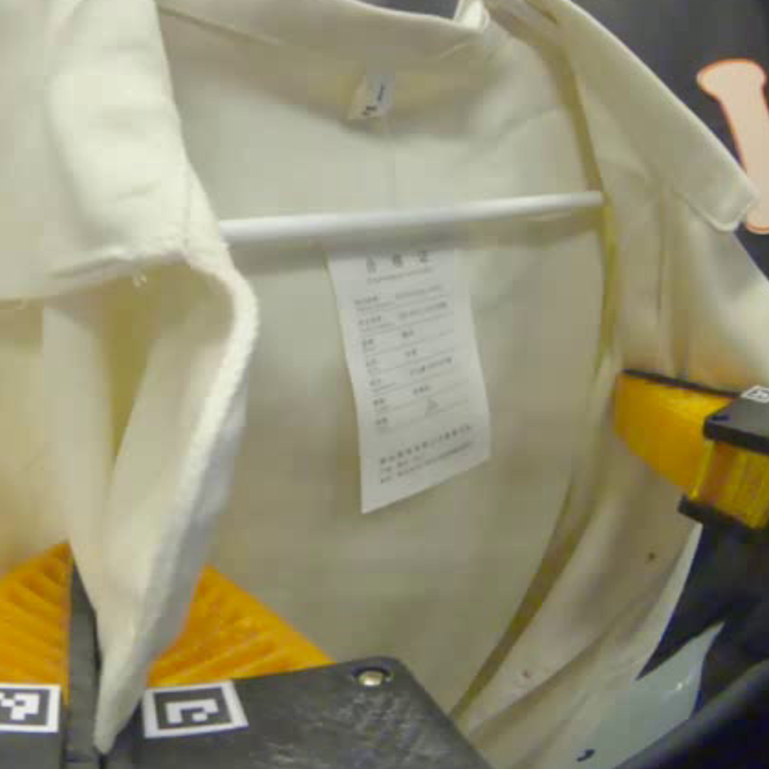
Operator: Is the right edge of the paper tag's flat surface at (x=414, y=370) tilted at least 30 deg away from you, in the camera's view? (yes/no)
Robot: yes
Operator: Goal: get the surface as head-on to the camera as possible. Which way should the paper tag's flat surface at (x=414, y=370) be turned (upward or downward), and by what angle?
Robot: turn it up by 7 deg
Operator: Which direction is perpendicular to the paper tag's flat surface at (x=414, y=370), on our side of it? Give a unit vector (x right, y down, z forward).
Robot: (0.59, 0.12, -0.80)
